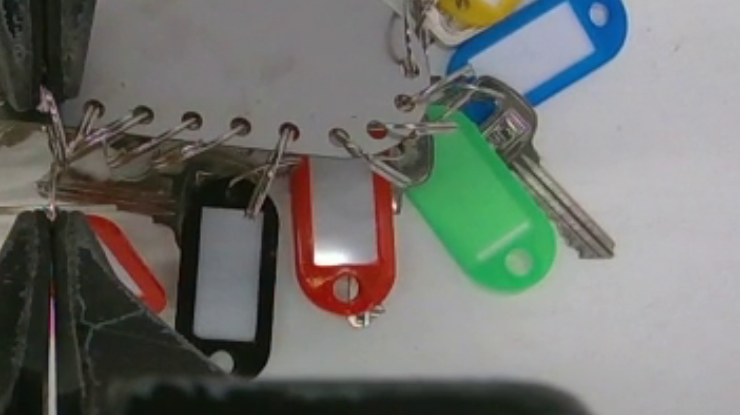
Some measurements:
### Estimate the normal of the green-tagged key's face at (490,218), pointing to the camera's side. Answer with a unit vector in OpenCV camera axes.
[0.28, 0.02, -0.96]

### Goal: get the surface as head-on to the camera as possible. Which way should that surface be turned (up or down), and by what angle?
Turn it 2 degrees up

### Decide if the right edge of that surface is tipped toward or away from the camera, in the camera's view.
Away

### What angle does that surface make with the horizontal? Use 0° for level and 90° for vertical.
7 degrees

